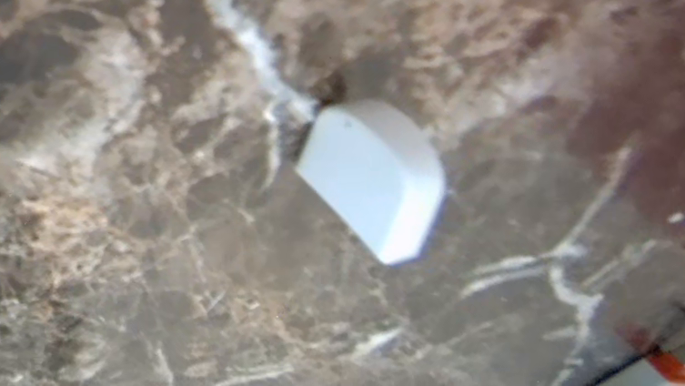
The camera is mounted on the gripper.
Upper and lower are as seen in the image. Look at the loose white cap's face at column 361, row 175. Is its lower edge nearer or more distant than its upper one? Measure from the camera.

More distant

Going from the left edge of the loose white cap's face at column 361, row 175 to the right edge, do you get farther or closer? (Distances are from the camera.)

Closer

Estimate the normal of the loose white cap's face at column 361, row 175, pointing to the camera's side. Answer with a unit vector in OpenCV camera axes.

[-0.70, 0.35, -0.62]

